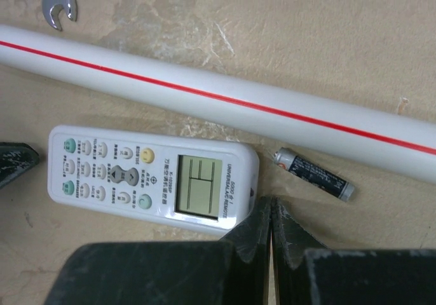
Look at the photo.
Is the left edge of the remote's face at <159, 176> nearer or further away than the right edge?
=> Further away
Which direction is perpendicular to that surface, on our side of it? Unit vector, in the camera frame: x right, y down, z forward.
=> x=-0.44, y=0.04, z=-0.90
